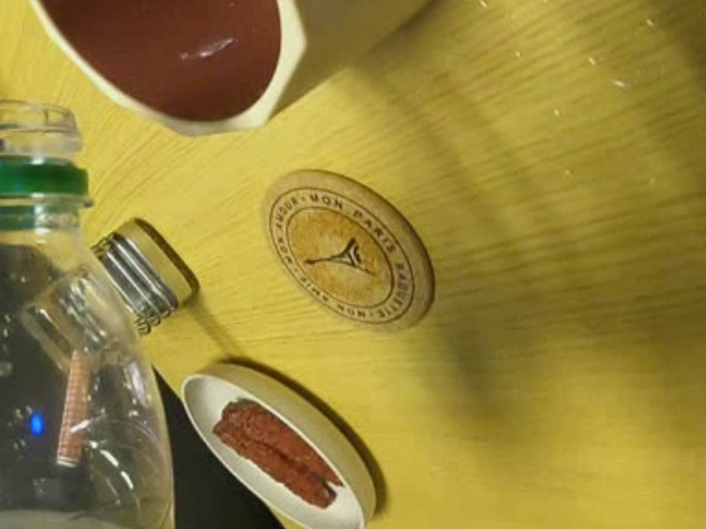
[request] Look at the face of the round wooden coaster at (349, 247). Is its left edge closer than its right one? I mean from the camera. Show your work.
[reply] Normal (right, down, forward): [-0.57, 0.55, -0.61]
Result: no
